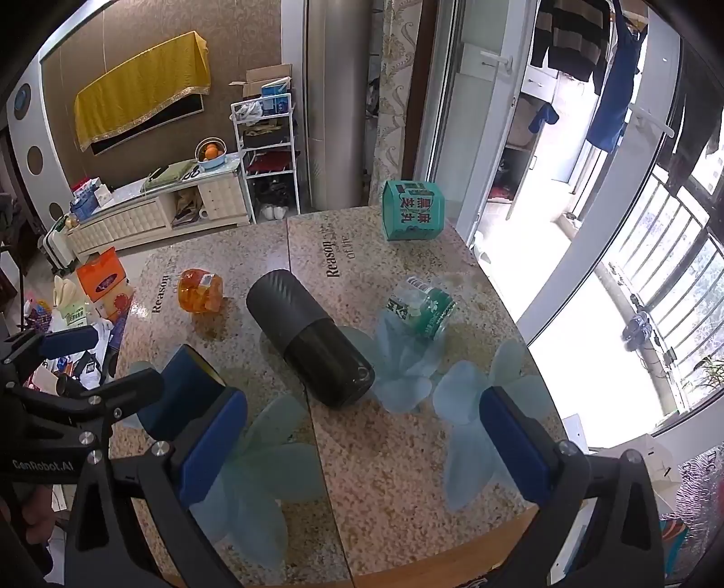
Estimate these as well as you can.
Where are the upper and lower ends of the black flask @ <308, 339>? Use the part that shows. <261, 276> and <357, 400>
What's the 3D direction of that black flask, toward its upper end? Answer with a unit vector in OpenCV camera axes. [-0.64, -0.68, 0.36]
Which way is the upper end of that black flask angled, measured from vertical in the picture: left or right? left
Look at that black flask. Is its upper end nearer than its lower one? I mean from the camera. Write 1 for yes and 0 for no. 0
